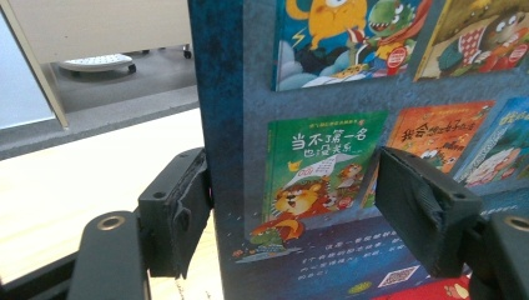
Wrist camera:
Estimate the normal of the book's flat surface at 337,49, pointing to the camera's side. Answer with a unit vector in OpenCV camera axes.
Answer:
(0.24, 0.61, -0.75)
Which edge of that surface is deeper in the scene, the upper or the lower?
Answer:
lower
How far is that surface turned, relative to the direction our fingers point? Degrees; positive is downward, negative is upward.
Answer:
21
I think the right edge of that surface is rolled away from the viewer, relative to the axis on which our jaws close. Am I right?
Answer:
yep
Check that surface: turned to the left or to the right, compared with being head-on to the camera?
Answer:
right
